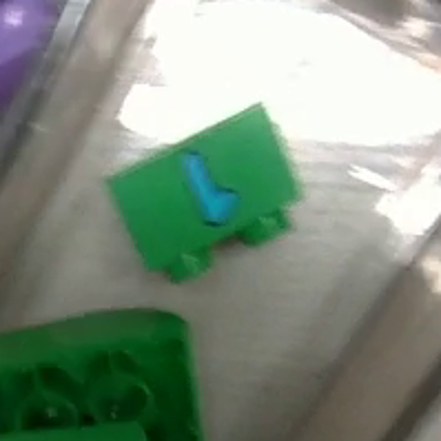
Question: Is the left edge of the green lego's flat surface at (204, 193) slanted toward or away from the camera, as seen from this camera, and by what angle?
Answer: 0 degrees

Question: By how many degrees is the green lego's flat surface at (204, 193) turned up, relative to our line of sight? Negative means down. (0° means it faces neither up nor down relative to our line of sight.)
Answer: 0

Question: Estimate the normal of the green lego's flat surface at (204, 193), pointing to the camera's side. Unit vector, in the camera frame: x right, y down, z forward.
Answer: x=0.02, y=0.03, z=-1.00

